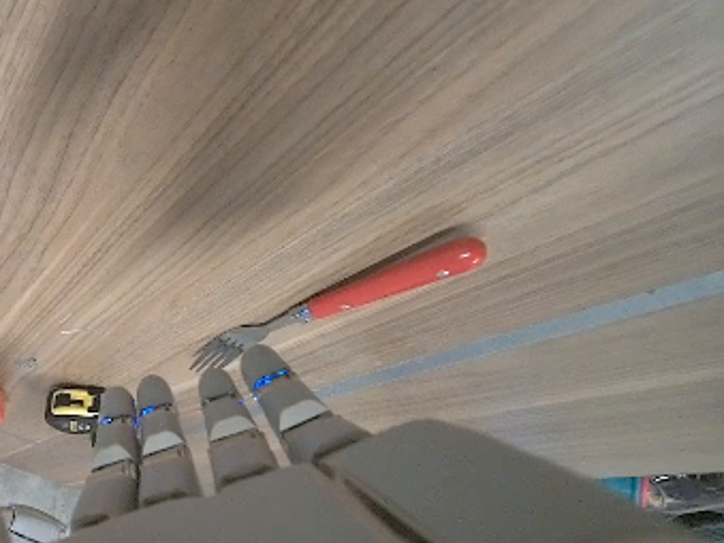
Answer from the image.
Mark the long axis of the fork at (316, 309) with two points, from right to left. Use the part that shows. (483, 243) and (190, 359)
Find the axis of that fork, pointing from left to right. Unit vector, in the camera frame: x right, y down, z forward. x=0.78, y=-0.33, z=-0.54
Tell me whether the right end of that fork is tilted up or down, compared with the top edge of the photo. Up.
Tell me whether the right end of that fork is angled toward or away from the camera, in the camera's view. Toward.
